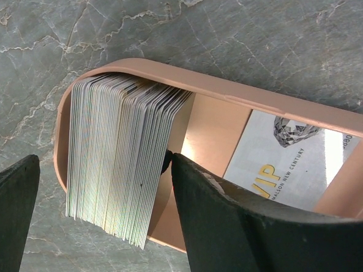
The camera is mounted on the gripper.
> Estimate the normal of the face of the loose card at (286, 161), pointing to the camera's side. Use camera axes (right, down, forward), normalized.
[-0.10, 0.41, -0.91]
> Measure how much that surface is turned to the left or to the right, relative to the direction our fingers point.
To the left by 22 deg
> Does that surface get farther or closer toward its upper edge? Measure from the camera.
Closer
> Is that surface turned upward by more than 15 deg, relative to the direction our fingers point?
Yes
